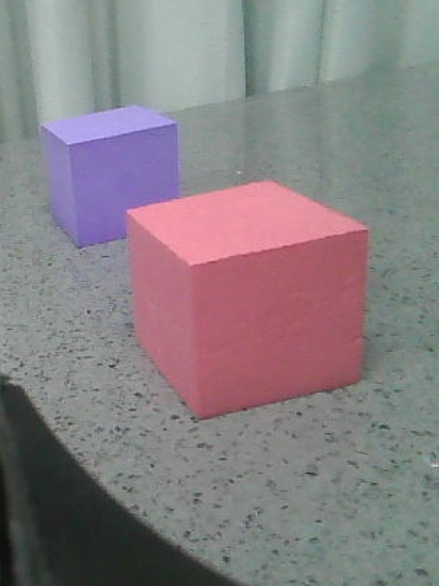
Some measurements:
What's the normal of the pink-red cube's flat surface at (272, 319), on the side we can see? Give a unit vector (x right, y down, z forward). (0.43, 0.39, -0.81)
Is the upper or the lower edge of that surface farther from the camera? lower
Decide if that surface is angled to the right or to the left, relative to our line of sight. right
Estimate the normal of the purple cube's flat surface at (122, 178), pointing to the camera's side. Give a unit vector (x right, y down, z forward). (0.42, 0.40, -0.82)
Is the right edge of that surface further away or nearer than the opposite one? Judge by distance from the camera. further away
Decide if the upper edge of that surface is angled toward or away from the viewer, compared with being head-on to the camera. toward
